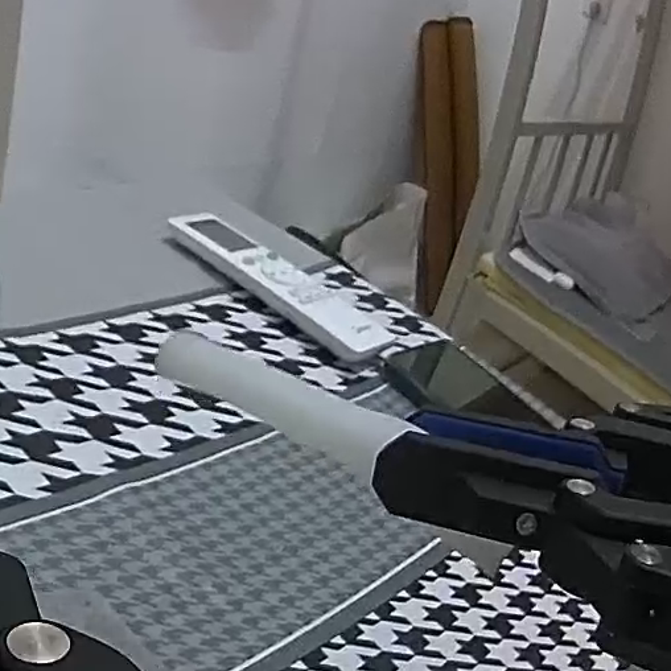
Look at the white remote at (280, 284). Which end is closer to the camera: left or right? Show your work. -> Ends: left (173, 215); right (385, 356)
Axis, right to left (right, down, forward): x=-0.76, y=-0.50, z=0.41
Result: the right end
